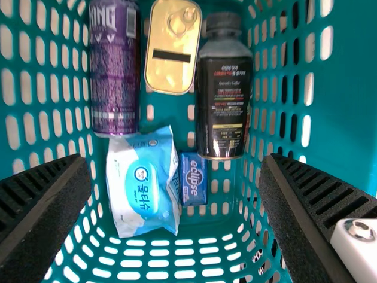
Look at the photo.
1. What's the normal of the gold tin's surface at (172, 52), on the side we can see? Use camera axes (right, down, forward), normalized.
x=0.05, y=0.18, z=-0.98
